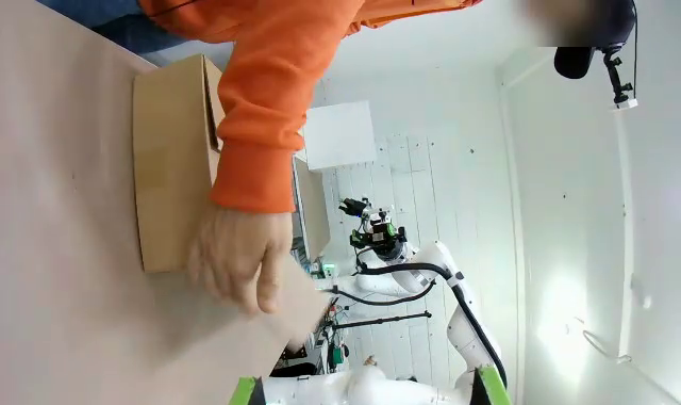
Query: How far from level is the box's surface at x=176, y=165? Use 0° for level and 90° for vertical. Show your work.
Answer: Normal (right, down, forward): (-0.04, -0.04, -1.00)
Up: (0.99, -0.14, -0.08)
Result: 87 degrees
